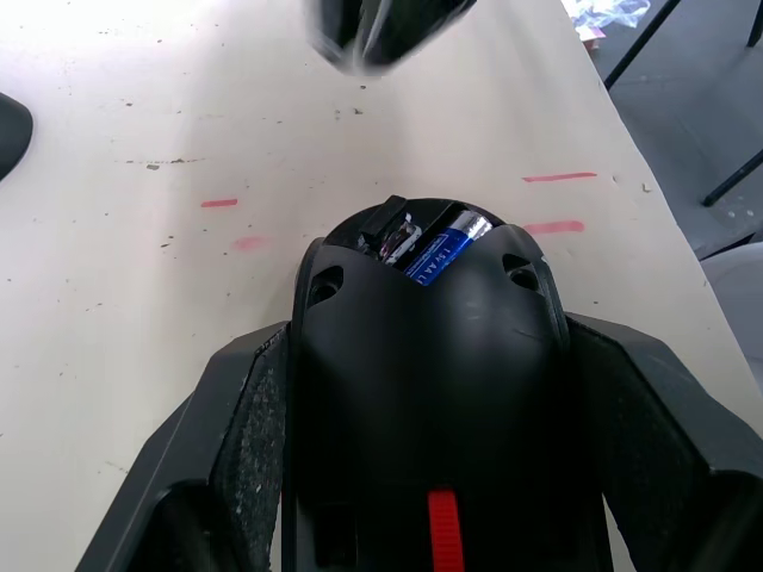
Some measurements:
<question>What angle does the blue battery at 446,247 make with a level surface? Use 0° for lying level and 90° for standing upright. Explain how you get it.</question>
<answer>Ends: left 412,280; right 480,213
Axis, right to left (right, down, forward): x=-0.61, y=0.57, z=-0.55
Up: x=-0.04, y=-0.53, z=-0.85
Result: 11 degrees</answer>
